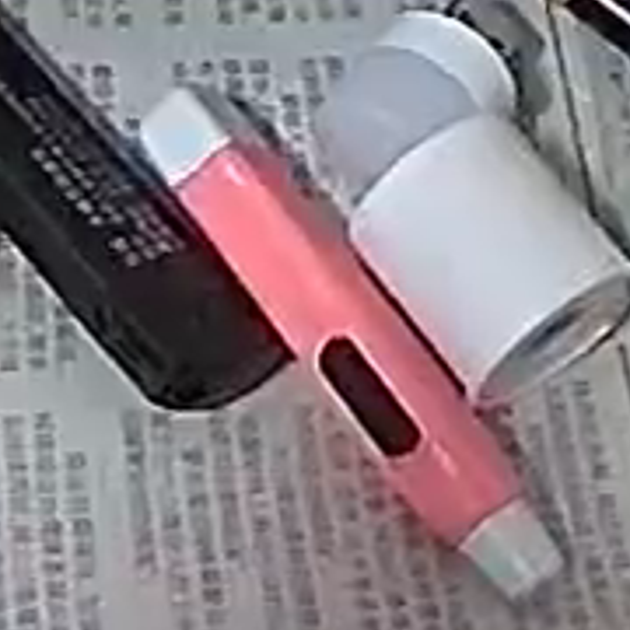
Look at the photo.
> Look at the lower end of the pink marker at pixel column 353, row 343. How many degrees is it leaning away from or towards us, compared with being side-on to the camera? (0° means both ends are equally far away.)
13° towards
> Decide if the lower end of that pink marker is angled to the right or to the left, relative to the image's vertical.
right
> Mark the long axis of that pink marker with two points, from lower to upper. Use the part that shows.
column 544, row 586 and column 164, row 96
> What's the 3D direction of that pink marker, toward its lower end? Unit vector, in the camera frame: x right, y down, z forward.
x=0.59, y=0.77, z=-0.24
